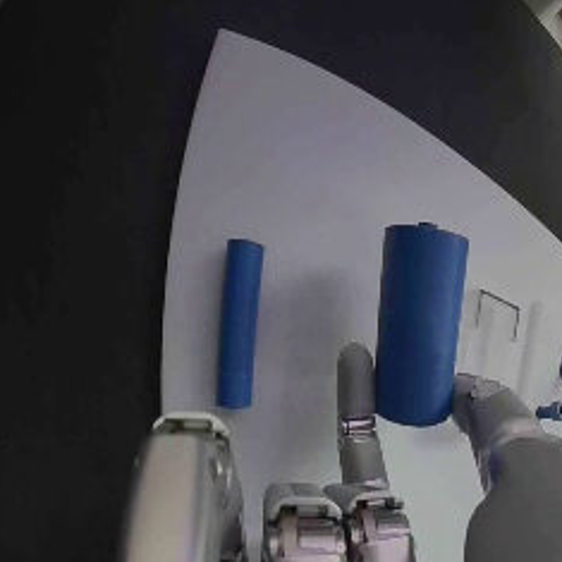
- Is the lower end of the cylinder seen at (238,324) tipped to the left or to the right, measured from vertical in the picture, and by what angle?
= left by 5°
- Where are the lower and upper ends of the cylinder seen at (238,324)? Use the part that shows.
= (234,408) and (248,240)
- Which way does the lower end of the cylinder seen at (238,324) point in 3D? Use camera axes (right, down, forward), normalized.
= (-0.13, 0.98, -0.12)
